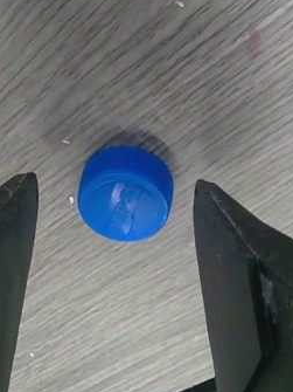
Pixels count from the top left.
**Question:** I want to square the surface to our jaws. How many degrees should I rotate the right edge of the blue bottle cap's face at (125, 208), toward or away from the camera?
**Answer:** Turn it away from the camera by 7°

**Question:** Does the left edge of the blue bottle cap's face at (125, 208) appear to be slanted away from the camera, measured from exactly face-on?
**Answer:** Yep

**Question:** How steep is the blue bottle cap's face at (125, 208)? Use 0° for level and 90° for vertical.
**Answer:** 6°

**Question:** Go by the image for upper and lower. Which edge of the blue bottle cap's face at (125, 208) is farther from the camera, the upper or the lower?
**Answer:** Lower

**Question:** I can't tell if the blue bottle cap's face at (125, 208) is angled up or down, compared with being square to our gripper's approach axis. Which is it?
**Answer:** Up

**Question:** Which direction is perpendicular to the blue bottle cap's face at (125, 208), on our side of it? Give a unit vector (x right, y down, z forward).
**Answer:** [-0.08, 0.53, -0.84]

